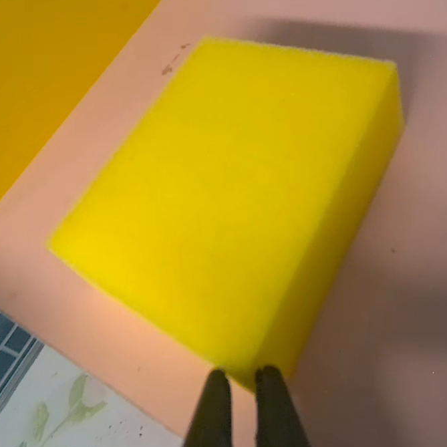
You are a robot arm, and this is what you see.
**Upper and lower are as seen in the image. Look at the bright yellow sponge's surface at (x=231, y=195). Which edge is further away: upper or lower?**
the upper edge

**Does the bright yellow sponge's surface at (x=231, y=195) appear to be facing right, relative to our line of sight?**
no

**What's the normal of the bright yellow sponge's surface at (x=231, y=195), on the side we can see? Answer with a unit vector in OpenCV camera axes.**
(-0.33, -0.46, -0.82)

